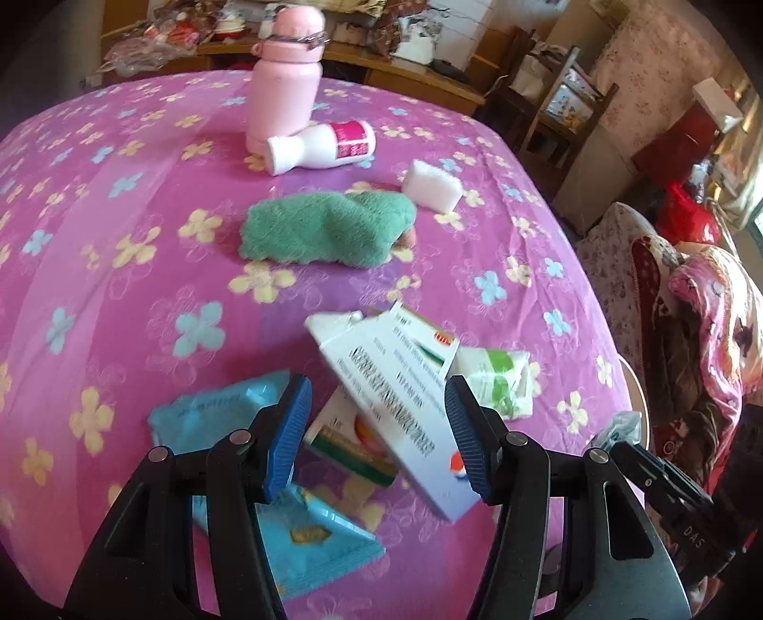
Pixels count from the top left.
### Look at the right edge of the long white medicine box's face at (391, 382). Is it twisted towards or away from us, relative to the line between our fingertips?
away

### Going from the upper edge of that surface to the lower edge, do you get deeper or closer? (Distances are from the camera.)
closer

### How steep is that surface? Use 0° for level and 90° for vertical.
4 degrees

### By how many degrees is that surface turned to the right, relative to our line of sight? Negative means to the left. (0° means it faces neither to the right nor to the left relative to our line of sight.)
19

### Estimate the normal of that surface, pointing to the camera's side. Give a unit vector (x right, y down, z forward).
[0.28, -0.55, -0.79]

